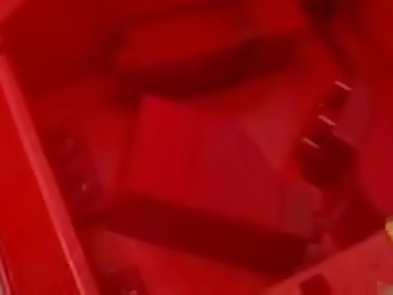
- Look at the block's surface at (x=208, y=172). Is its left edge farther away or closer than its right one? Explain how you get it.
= Normal (right, down, forward): x=0.27, y=-0.41, z=-0.87
Result: closer
